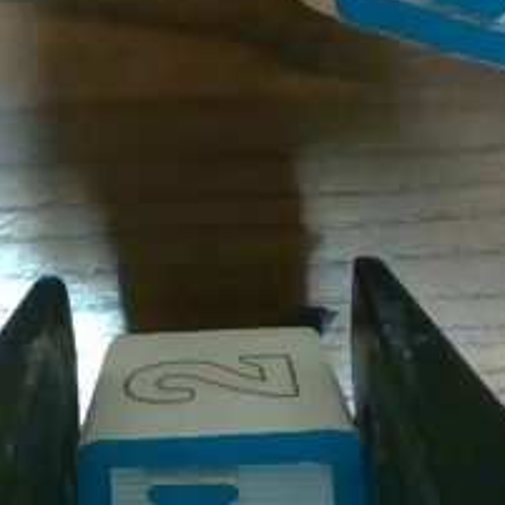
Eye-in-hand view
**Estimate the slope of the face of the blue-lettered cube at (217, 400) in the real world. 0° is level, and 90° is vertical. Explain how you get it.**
Normal (right, down, forward): [-0.03, -0.97, -0.25]
Up: [0.08, 0.34, -0.94]
Result: 84 degrees

